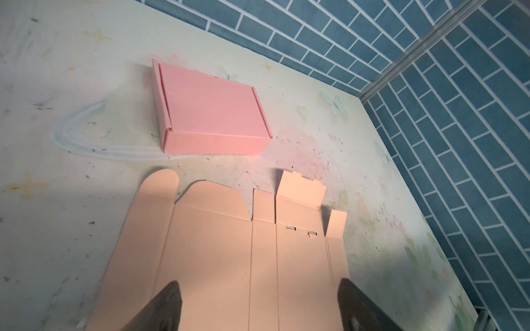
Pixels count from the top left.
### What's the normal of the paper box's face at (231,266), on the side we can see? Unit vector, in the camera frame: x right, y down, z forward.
(0.52, -0.50, -0.70)

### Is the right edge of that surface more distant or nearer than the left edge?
more distant

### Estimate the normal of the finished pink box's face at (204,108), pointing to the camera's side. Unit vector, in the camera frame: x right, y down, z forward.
(0.53, -0.49, -0.70)

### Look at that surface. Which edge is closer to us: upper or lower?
the lower edge

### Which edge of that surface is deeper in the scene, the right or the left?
the right edge

